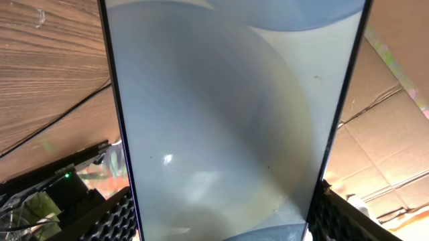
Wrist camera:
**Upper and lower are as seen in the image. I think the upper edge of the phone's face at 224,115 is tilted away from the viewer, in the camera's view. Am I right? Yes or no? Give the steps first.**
Normal (right, down, forward): x=0.03, y=0.37, z=-0.93
Result: No

